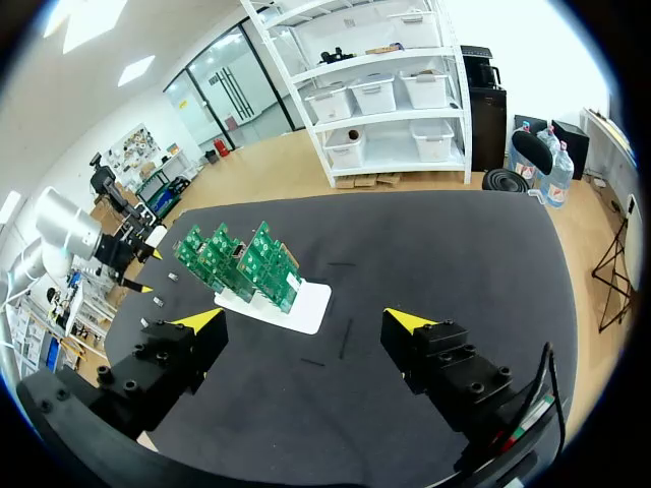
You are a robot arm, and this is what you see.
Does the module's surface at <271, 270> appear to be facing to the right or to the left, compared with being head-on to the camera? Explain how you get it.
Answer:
Normal (right, down, forward): [0.90, 0.06, -0.43]
Result: Right
